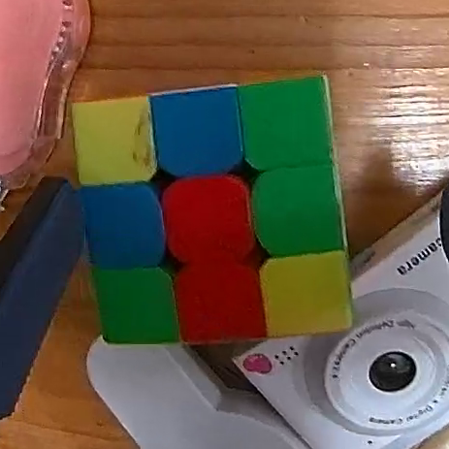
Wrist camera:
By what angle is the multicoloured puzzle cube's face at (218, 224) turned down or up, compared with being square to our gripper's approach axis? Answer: 22 degrees up
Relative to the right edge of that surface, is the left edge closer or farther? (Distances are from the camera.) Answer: farther
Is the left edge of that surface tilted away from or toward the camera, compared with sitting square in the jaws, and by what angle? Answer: 5 degrees away
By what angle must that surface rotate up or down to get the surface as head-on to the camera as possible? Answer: turn it 11 degrees up
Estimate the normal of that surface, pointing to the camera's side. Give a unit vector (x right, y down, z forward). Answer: [-0.14, 0.19, -0.97]
